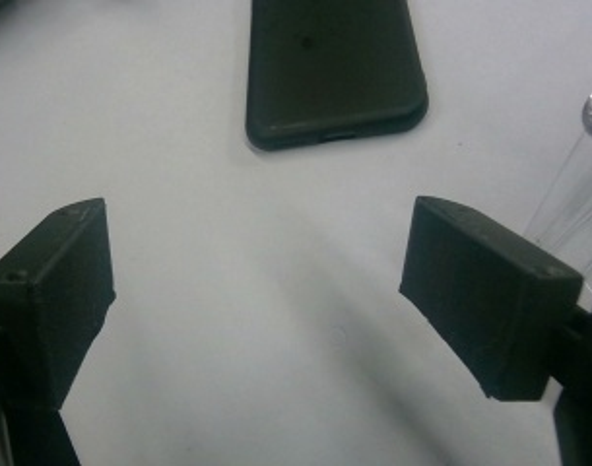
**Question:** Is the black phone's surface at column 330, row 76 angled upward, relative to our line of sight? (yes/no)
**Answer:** Yes

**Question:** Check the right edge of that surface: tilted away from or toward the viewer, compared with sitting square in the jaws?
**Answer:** Toward the viewer

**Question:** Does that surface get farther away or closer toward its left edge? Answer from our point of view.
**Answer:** Farther away

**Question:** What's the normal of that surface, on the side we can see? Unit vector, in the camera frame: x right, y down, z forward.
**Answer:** [-0.17, -0.45, -0.88]

